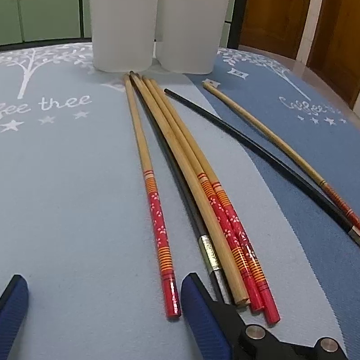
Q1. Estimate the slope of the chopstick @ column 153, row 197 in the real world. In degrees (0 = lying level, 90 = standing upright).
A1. 0 deg

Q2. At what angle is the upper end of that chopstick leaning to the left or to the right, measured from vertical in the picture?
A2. left by 11 deg

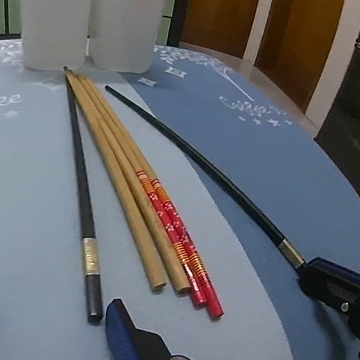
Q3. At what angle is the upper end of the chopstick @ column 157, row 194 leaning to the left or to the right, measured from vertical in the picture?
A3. left by 28 deg

